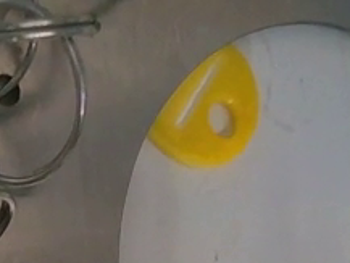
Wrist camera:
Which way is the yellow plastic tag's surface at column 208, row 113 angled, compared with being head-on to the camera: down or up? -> Up
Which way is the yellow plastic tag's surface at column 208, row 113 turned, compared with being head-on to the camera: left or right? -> Right
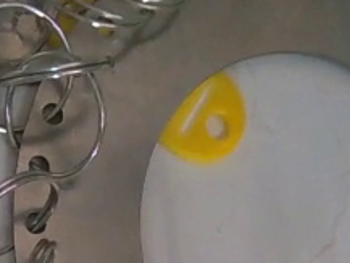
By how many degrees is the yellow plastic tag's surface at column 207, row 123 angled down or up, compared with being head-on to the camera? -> 23° up
